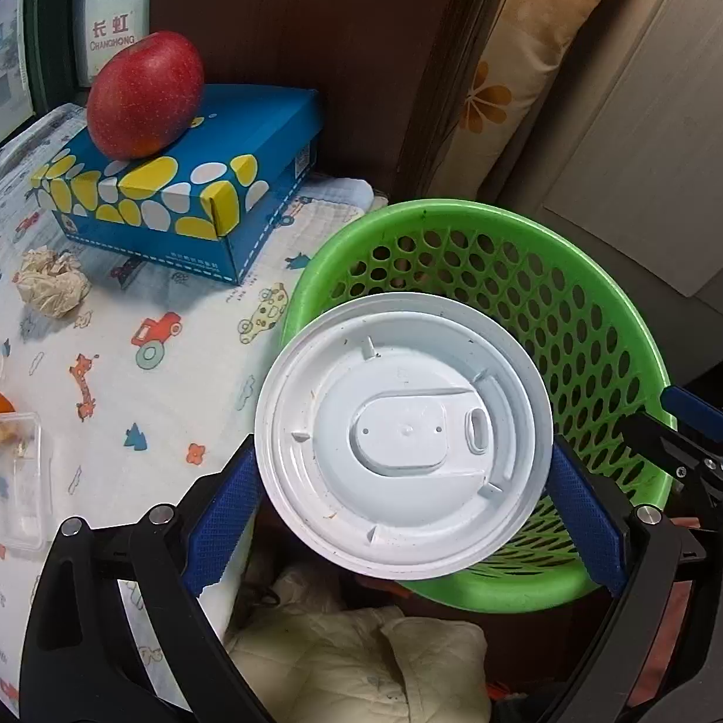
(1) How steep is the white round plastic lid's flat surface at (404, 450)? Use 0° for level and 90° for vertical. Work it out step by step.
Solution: Normal (right, down, forward): (-0.07, -0.45, -0.89)
Up: (0.06, -0.45, -0.89)
Result: 8 degrees
